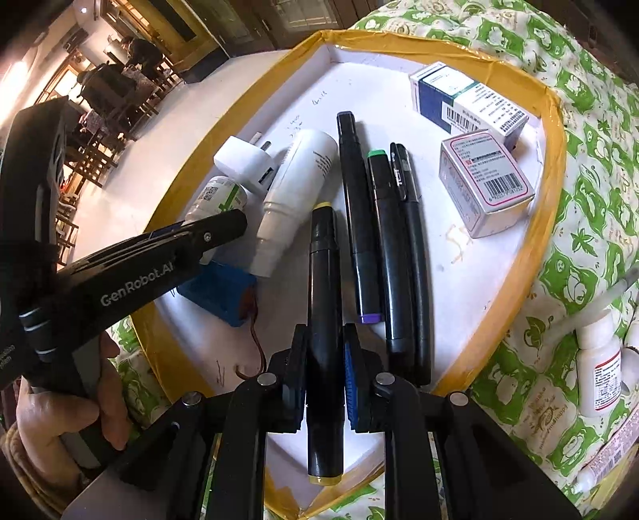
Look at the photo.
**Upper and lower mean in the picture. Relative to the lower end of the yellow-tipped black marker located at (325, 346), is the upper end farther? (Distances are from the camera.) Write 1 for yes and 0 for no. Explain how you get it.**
Ends: upper (324, 204); lower (325, 485)
Axis, lower to upper (right, down, forward): x=0.01, y=-0.84, z=0.55
Result: 1

